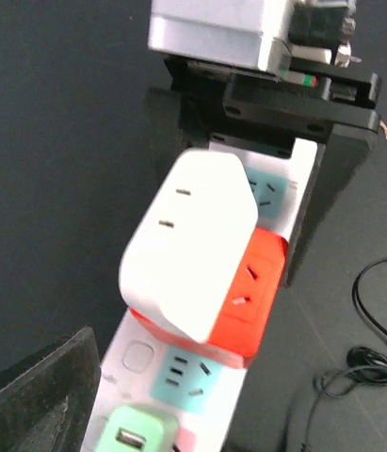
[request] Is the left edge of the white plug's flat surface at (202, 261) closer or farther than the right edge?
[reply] closer
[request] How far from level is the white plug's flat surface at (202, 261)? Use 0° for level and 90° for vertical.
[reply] 75°
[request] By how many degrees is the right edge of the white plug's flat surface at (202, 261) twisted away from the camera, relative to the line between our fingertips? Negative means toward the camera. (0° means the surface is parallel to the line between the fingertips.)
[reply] 66
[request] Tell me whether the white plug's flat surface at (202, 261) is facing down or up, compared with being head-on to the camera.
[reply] down
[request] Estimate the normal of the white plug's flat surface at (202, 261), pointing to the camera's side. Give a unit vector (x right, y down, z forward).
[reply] (0.85, 0.20, -0.49)
